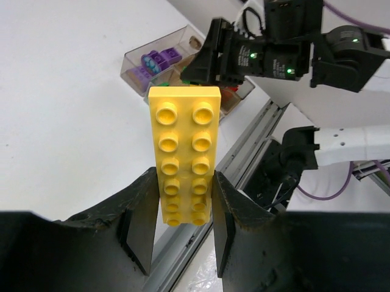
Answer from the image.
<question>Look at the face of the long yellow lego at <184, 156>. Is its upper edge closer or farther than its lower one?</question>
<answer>closer</answer>
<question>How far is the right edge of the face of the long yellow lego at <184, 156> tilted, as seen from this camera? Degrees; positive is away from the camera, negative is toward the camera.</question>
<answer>0</answer>
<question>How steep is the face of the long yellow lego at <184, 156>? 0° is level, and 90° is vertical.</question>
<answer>68°</answer>
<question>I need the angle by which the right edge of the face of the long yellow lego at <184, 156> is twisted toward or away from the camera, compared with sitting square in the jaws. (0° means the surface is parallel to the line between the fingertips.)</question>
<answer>3° away</answer>
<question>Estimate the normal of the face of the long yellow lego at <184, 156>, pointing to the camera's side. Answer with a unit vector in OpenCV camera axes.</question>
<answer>x=0.04, y=0.59, z=-0.81</answer>
